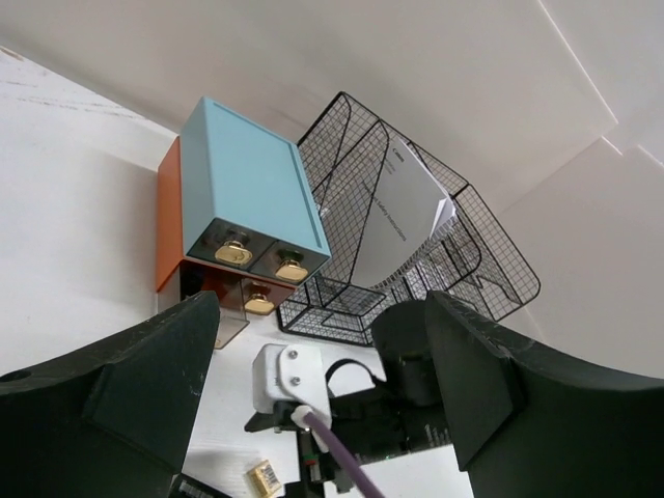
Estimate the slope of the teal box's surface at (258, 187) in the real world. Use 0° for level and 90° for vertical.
1 degree
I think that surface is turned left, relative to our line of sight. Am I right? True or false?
False
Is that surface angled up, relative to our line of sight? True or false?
True
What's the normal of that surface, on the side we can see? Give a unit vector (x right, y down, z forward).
(0.64, -0.59, -0.49)
